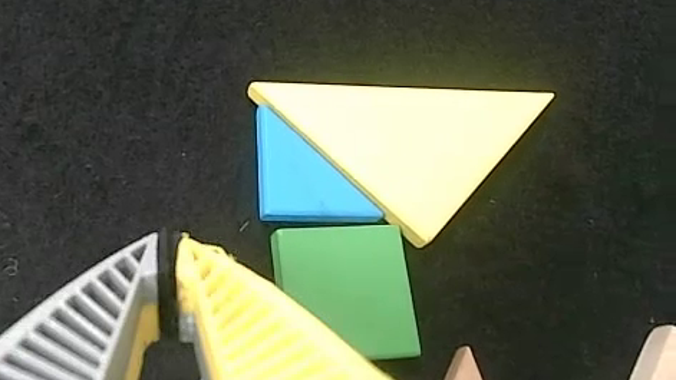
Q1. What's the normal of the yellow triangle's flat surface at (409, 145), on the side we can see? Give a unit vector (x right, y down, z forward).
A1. x=0.30, y=-0.32, z=-0.90

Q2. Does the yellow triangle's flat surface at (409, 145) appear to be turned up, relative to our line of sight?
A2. yes

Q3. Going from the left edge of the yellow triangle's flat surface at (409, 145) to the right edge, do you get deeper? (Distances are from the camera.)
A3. yes

